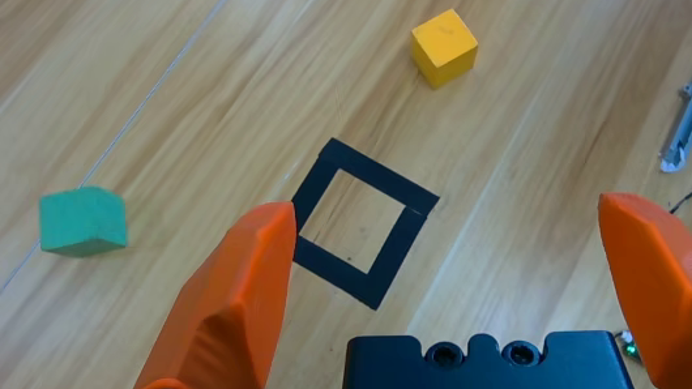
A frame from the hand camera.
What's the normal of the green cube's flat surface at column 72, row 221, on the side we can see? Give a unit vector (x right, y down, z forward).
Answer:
[-0.12, -0.24, -0.96]
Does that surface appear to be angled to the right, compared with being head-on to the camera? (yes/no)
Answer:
no
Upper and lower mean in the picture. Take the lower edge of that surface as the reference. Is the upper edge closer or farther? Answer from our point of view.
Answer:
farther
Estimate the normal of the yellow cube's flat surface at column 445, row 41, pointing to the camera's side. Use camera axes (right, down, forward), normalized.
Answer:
[-0.11, -0.25, -0.96]
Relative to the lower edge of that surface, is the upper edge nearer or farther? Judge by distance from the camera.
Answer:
farther
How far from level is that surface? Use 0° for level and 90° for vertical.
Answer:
0°
